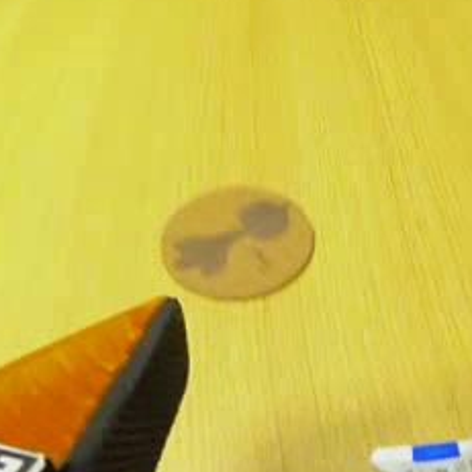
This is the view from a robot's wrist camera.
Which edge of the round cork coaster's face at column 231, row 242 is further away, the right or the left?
left
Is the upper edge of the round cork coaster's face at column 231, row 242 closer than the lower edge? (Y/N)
N
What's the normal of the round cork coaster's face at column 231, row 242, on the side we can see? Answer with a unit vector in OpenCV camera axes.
[-0.13, -0.58, -0.81]
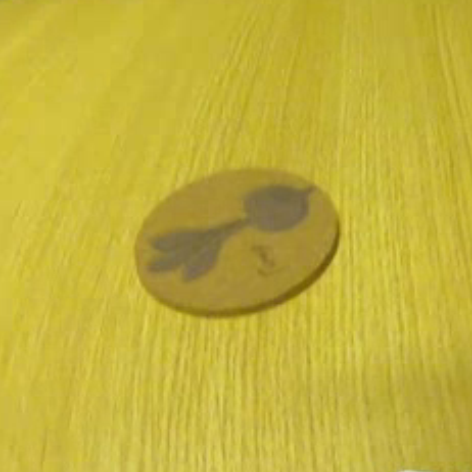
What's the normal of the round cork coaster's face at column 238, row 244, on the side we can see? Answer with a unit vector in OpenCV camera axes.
[-0.19, -0.68, -0.71]
